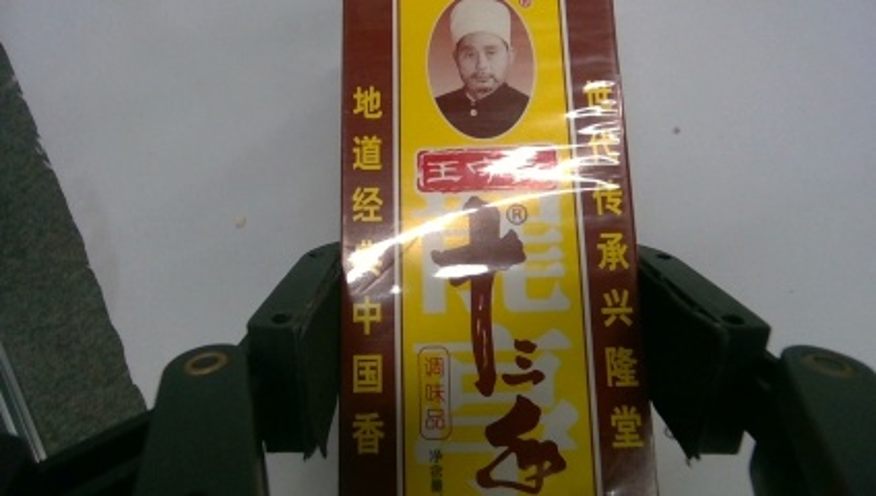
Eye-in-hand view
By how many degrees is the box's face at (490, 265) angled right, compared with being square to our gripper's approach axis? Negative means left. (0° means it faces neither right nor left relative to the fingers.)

-1

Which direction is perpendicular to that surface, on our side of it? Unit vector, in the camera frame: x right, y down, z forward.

(-0.02, -0.15, -0.99)

